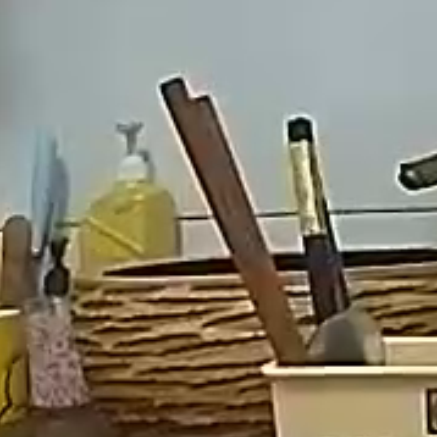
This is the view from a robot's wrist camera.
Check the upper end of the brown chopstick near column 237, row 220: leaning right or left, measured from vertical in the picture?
Left

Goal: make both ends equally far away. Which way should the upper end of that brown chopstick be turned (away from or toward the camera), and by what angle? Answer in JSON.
{"turn": "toward", "degrees": 5}

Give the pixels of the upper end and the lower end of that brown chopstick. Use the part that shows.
column 178, row 75 and column 297, row 364

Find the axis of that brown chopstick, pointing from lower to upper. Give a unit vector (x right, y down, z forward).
[-0.39, -0.92, 0.10]

